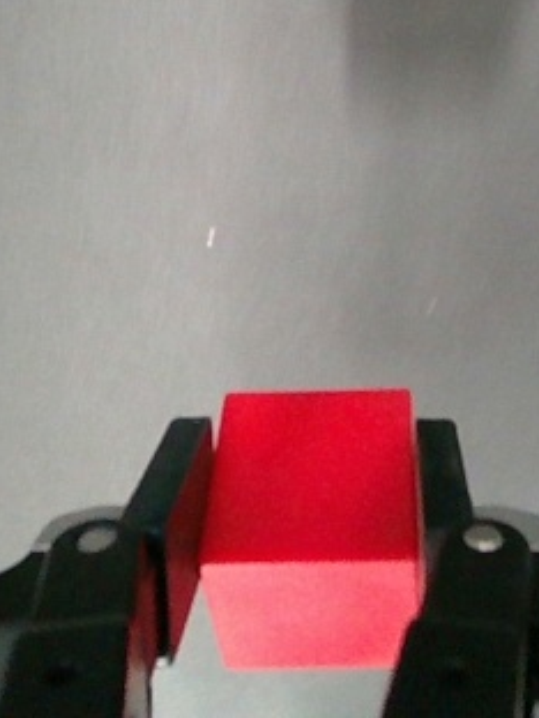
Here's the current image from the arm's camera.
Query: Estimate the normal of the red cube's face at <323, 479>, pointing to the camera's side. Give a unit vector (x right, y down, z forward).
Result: (-0.13, -0.66, -0.74)
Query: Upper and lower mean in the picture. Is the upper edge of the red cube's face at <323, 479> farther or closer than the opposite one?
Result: farther
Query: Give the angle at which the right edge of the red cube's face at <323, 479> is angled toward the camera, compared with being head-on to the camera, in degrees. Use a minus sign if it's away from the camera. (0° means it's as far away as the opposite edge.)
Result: 6
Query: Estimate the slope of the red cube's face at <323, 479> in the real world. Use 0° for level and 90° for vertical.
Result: 82°
